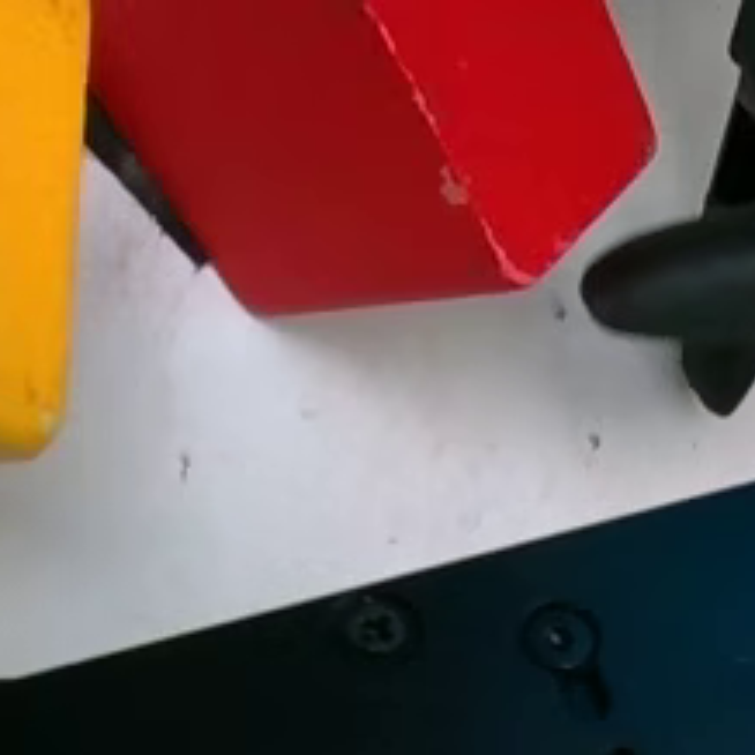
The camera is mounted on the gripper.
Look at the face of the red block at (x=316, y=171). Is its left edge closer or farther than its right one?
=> farther
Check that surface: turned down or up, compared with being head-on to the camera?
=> down
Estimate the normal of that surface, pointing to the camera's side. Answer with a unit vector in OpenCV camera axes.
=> (-0.54, 0.57, -0.62)
